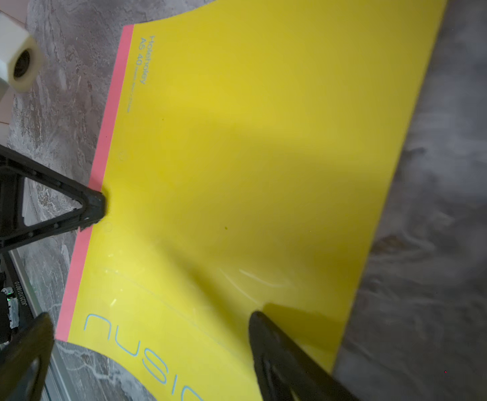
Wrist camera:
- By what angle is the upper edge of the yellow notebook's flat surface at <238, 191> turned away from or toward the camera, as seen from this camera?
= 2° away
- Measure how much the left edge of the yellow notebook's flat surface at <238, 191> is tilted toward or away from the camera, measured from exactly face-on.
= 21° away
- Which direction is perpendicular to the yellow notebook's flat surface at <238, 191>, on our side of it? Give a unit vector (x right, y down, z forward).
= (-0.33, 0.00, -0.94)
